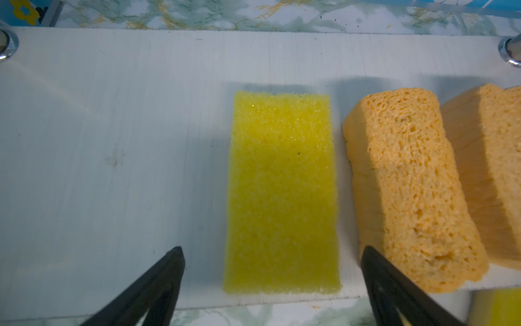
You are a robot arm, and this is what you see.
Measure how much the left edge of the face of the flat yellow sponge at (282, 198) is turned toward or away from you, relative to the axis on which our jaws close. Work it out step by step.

Normal (right, down, forward): (-0.01, -0.19, -0.98)
Line between the fingertips: (1.00, 0.00, -0.05)
Result: toward me by 2 deg

